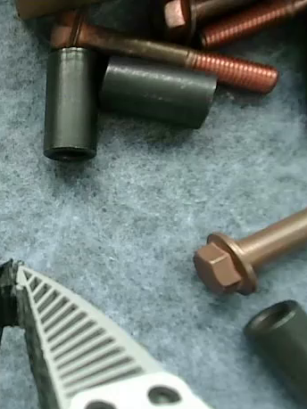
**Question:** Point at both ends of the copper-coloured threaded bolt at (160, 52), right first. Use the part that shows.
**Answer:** (276, 81) and (53, 26)

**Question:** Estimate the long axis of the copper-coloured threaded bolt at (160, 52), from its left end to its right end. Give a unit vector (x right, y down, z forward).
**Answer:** [0.94, 0.28, 0.18]

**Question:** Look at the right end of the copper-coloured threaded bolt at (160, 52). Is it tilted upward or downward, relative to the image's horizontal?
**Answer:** Down

